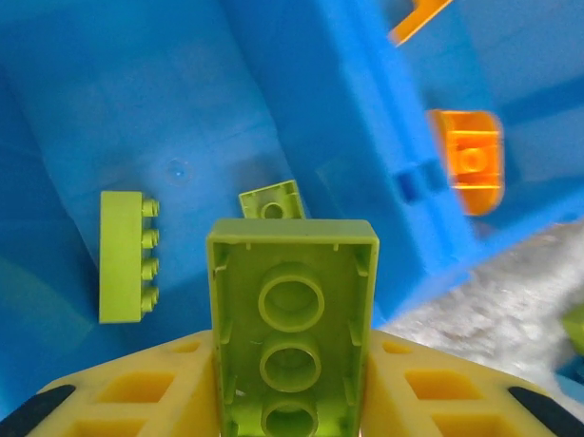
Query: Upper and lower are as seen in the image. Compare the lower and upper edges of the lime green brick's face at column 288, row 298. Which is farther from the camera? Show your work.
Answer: Normal (right, down, forward): (-0.01, 0.26, -0.97)
Result: Lower
